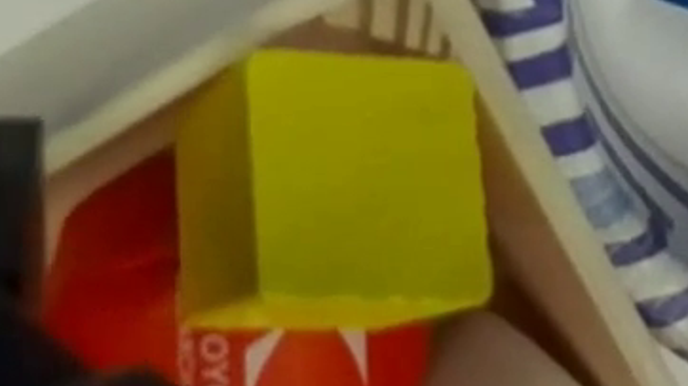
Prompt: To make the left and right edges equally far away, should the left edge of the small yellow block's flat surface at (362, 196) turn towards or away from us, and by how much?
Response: Turn it 19° away from us.

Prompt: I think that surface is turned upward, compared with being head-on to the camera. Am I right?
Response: Yes.

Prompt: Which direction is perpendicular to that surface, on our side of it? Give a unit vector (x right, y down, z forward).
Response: x=0.31, y=-0.21, z=-0.93

